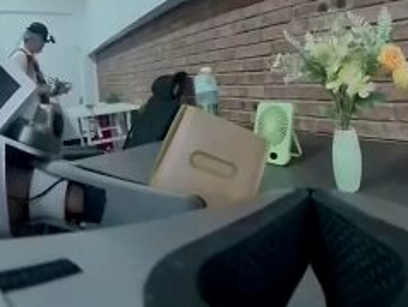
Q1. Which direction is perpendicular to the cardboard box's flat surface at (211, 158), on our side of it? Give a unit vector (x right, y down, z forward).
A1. (0.16, 0.00, -0.99)

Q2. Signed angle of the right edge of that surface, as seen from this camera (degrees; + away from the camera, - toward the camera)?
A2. 11

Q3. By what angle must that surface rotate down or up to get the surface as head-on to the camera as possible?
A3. turn it 1 degree up

